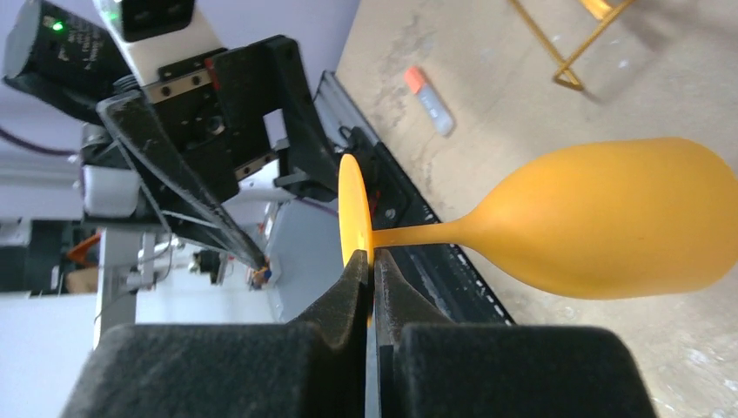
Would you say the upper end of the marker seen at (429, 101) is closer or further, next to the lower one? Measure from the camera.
further

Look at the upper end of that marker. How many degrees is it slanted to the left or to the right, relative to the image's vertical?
left by 35 degrees

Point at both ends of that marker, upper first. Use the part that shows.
(407, 69) and (451, 131)

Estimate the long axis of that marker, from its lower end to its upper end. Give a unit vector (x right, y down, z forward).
(-0.36, -0.77, 0.53)

